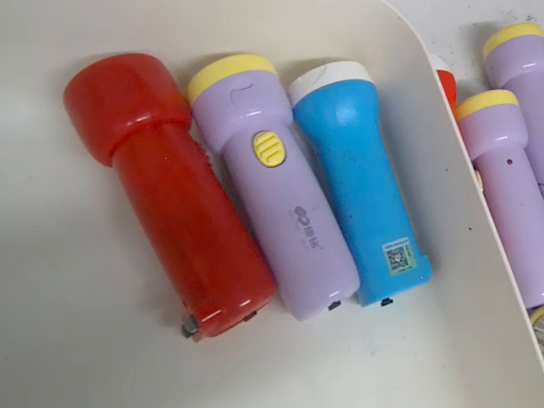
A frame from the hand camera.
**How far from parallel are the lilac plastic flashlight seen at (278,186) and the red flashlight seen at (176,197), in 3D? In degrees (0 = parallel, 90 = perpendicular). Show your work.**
Ends: upper (221,59); lower (332,308)
Axis, lower to upper (right, down, forward): [-0.40, -0.88, 0.26]
Other ends: upper (97,61); lower (247,319)
Other axis, lower to upper: [-0.52, -0.83, 0.20]
Result: 8 degrees

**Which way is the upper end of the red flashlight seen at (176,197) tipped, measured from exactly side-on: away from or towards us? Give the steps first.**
Ends: upper (97,61); lower (247,319)
Axis, lower to upper (right, down, forward): [-0.52, -0.83, 0.20]
Result: away from us

